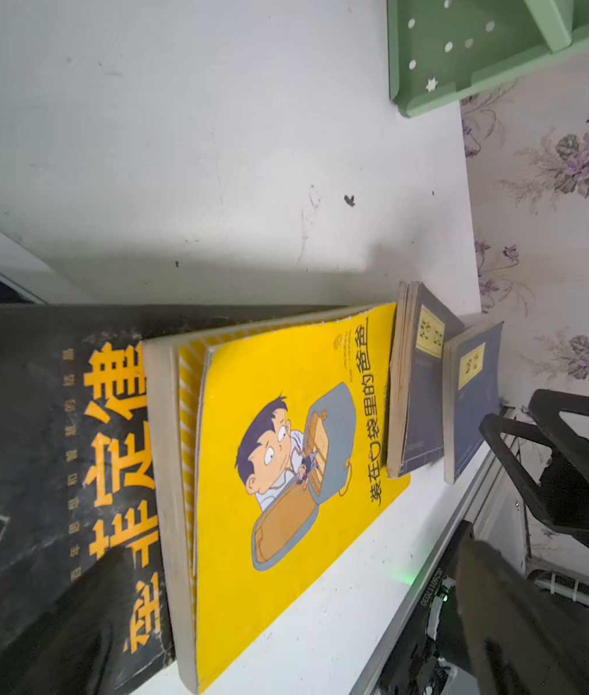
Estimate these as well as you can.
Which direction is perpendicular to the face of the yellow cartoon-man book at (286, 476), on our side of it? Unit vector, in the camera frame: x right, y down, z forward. x=0.78, y=0.12, z=-0.61
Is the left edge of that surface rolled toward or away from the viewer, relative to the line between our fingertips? toward the viewer
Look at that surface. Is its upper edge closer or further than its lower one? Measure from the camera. closer
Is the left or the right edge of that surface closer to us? the left edge
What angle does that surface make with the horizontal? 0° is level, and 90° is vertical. 9 deg
